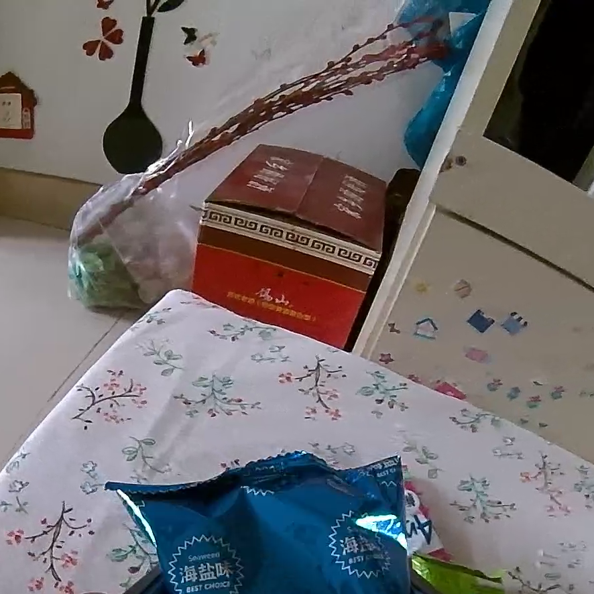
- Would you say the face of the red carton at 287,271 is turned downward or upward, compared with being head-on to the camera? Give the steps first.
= Normal (right, down, forward): x=-0.17, y=0.47, z=-0.87
Result: down
